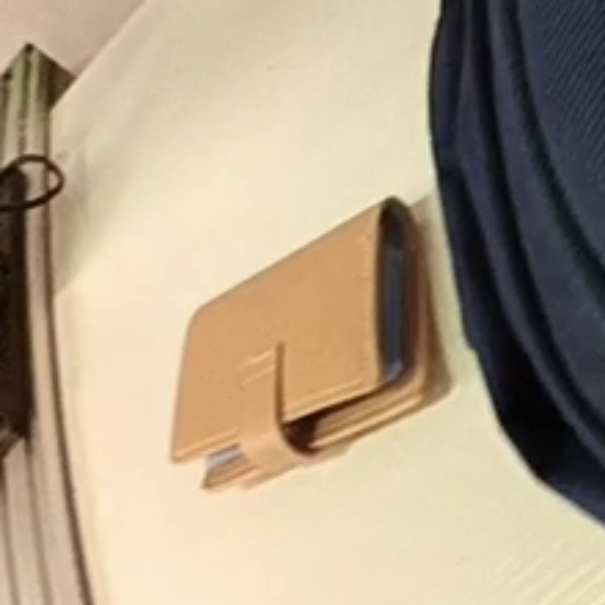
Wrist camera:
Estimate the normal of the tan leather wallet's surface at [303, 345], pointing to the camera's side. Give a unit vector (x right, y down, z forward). (-0.70, -0.41, -0.58)
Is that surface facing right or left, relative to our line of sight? left
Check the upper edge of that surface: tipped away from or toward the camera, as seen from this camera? away from the camera
